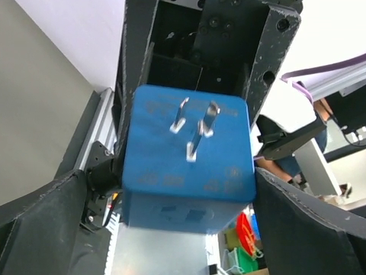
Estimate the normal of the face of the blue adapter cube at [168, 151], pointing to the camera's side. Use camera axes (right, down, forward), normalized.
x=0.18, y=-0.53, z=-0.83

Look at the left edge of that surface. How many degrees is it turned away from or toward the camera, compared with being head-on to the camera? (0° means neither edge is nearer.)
9° toward the camera

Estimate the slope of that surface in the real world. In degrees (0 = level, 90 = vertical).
51°

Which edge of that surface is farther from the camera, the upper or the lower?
the upper edge

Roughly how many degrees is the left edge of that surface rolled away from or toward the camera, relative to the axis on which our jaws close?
8° toward the camera

